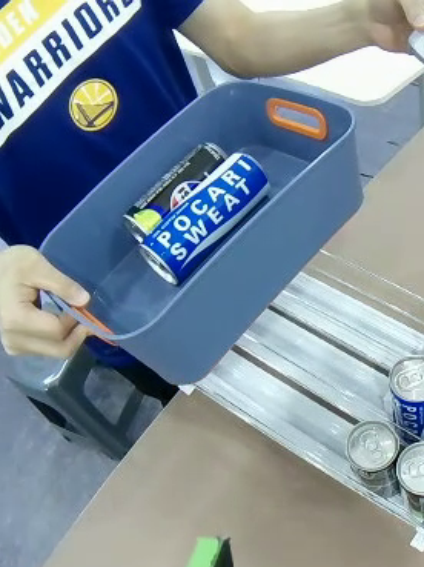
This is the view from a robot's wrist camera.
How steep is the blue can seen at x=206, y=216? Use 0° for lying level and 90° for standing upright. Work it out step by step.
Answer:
Ends: upper x=258, y=163; lower x=157, y=272
Axis, lower to upper (right, down, forward): x=0.63, y=-0.74, z=0.23
Up: x=-0.34, y=-0.57, z=-0.75
Result: 2°
